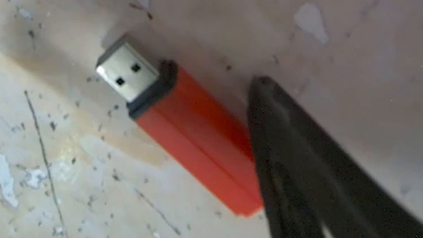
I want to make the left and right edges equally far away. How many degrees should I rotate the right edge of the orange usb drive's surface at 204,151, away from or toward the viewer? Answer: Turn it away from the viewer by 2°.
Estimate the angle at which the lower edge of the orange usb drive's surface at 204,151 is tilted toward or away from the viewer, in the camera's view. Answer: Away from the viewer by 46°.
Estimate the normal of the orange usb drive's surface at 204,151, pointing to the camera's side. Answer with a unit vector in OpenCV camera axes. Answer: x=-0.01, y=0.68, z=-0.73
